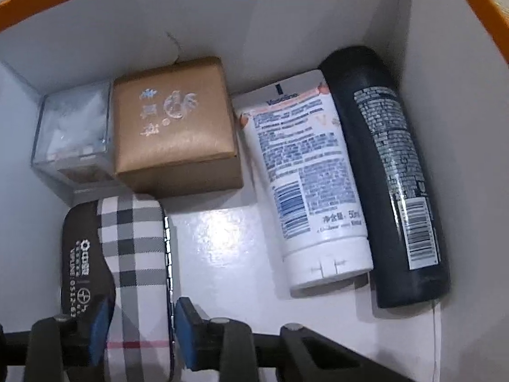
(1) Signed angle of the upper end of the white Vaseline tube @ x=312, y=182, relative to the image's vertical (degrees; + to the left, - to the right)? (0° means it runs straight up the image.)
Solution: 12
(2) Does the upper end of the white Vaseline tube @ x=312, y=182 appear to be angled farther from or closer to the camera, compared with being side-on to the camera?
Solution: Farther from the camera
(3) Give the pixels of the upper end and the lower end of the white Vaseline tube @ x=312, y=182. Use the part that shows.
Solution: x=283, y=78 and x=328, y=289
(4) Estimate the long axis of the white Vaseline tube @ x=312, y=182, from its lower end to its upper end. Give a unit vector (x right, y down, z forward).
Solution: x=-0.13, y=-0.92, z=0.37
